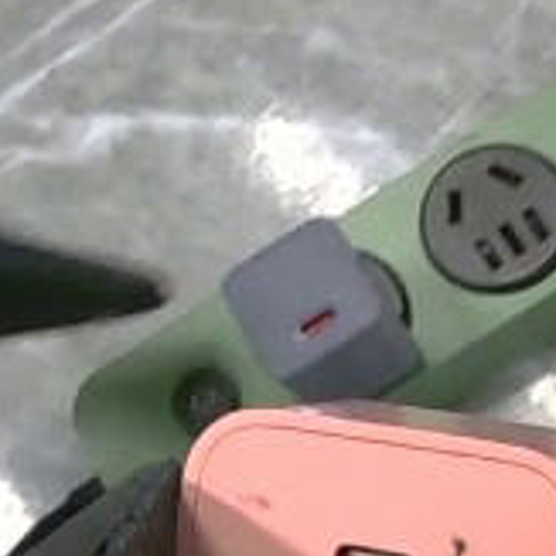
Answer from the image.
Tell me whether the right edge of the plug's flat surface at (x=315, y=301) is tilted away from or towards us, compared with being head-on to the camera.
towards us
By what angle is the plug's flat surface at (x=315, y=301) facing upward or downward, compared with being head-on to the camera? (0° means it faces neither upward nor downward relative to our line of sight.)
upward by 17 degrees
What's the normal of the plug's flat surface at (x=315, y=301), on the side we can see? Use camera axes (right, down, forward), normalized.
[-0.34, -0.29, -0.90]
